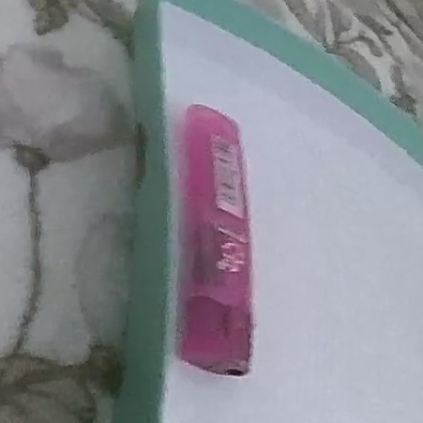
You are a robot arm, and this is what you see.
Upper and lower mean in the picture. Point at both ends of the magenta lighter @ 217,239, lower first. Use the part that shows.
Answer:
215,374 and 205,105
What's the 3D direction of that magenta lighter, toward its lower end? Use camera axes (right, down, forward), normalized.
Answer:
[0.00, 0.83, -0.56]
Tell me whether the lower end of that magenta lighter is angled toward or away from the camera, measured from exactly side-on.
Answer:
toward
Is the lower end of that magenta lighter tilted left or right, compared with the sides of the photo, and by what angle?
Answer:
right by 2 degrees
